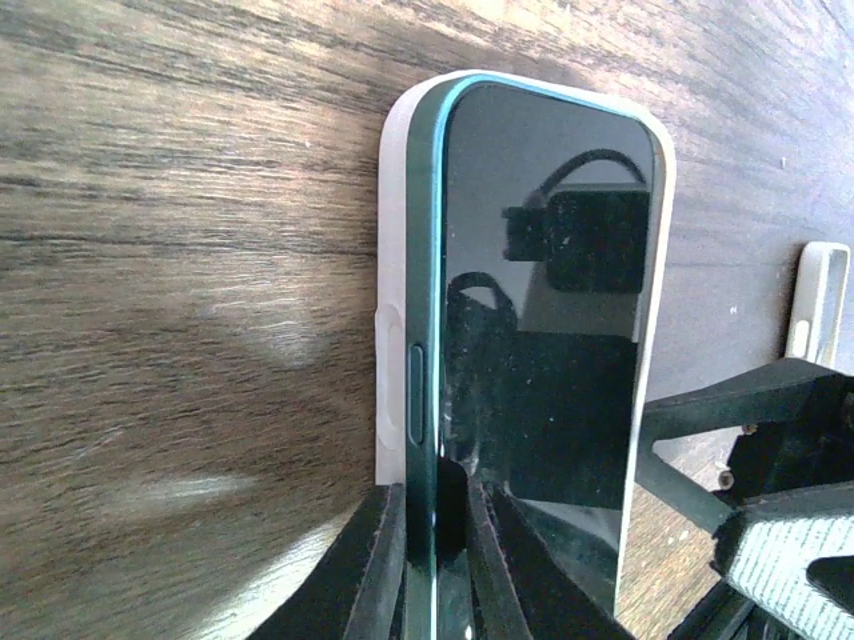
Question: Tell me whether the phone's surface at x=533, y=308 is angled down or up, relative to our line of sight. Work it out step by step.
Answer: Normal (right, down, forward): [0.61, 0.14, -0.78]
Result: Down.

